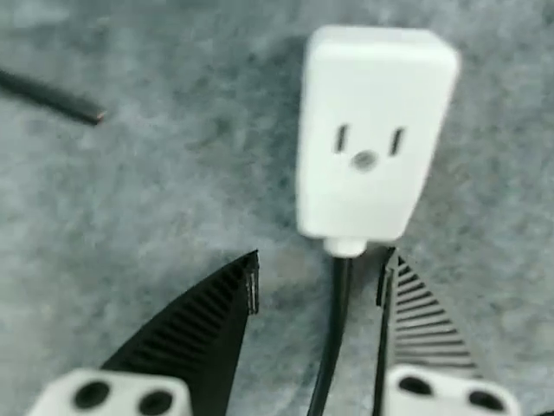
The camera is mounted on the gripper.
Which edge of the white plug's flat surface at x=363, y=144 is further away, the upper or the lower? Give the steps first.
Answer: Normal (right, down, forward): x=-0.13, y=0.56, z=-0.82
Result: Lower.
